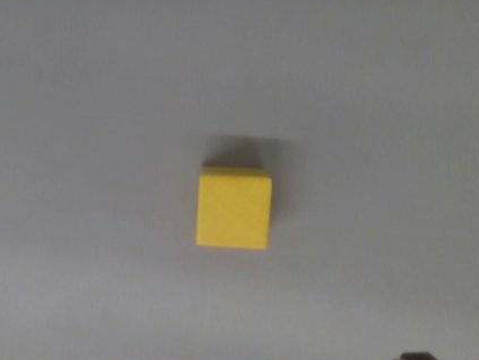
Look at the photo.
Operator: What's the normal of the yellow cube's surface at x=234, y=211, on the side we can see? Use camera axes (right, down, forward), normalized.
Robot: (0.07, 0.16, -0.98)
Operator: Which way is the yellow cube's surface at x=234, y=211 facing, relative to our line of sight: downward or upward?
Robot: Down
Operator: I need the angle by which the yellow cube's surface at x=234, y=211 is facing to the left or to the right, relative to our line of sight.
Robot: 4° right
